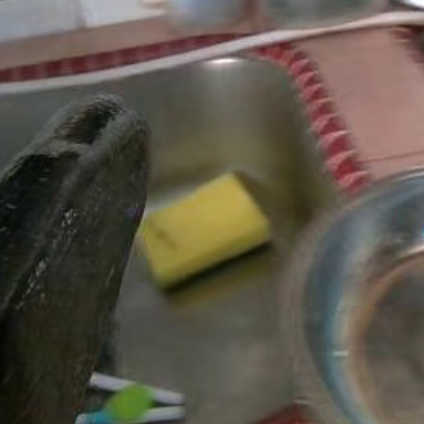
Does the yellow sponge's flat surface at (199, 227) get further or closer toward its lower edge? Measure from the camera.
closer
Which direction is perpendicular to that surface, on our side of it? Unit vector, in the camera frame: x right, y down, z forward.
(-0.21, -0.58, -0.78)
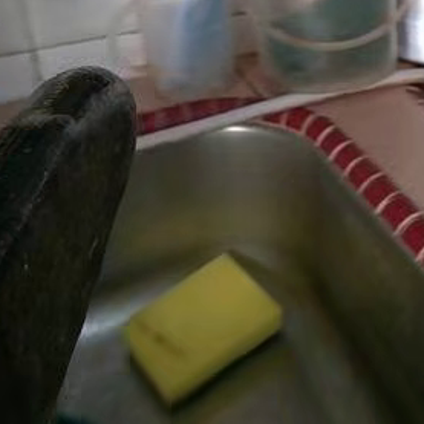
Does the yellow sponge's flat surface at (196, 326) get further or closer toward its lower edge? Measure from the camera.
closer
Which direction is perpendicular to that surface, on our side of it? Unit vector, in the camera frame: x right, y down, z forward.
(-0.12, -0.64, -0.76)
